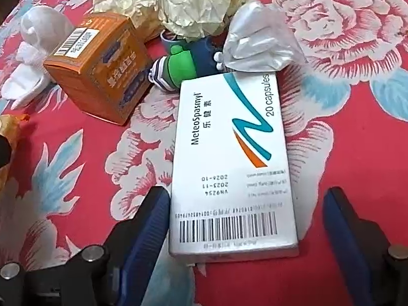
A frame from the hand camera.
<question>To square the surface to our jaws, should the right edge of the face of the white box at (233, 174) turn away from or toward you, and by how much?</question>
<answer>Turn it 9° away from me.</answer>
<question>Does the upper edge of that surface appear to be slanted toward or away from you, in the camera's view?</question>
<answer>Away.</answer>
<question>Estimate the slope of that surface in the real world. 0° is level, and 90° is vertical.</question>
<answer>3°.</answer>
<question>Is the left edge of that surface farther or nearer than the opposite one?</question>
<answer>Farther.</answer>
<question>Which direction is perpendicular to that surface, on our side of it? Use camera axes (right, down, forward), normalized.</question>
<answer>[-0.27, -0.45, -0.85]</answer>
